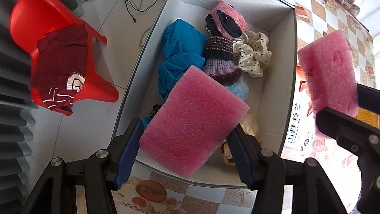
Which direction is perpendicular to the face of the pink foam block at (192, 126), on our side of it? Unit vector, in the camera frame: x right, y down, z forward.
(-0.04, 0.18, -0.98)

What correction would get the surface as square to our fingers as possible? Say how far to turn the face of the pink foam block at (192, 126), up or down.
Turn it down by 15°

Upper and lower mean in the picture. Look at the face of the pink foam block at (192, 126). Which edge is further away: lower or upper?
The lower edge

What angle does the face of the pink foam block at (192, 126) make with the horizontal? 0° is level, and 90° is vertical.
16°

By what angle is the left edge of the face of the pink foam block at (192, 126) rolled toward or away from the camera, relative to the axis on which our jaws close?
Away from the camera by 5°

